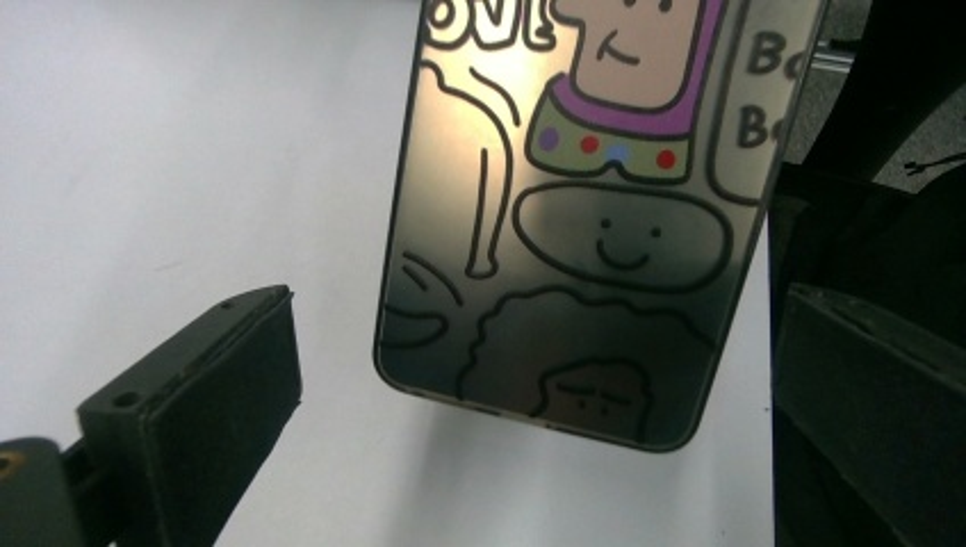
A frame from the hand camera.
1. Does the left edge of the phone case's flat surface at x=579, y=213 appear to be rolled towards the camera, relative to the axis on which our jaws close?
Nope.
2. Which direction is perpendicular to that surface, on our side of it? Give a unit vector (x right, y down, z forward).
(-0.15, 0.20, -0.97)
